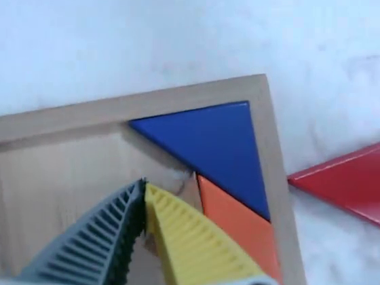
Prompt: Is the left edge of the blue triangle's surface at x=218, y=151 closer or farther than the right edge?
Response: closer

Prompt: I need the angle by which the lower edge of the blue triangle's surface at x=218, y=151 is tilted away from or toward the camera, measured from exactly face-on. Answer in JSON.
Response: {"direction": "none", "degrees": 0}

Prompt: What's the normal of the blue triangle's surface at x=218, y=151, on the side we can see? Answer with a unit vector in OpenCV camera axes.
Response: [0.12, -0.04, -0.99]

